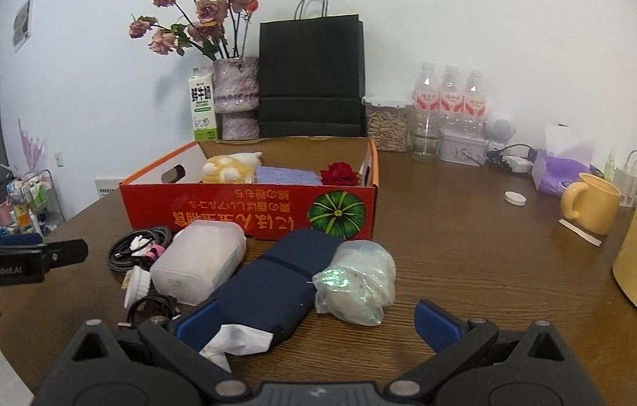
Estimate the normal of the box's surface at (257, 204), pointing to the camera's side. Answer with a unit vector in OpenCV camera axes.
(-0.14, 0.46, -0.88)
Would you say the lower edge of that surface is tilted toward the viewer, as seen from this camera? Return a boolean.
false
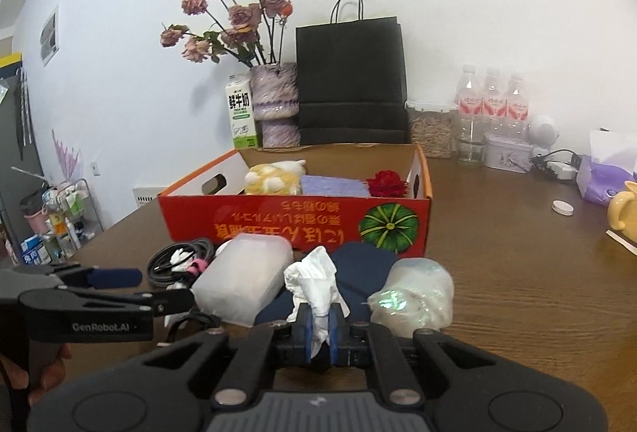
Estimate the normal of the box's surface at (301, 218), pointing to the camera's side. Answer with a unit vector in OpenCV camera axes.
(-0.25, 0.49, -0.84)
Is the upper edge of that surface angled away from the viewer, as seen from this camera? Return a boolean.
false
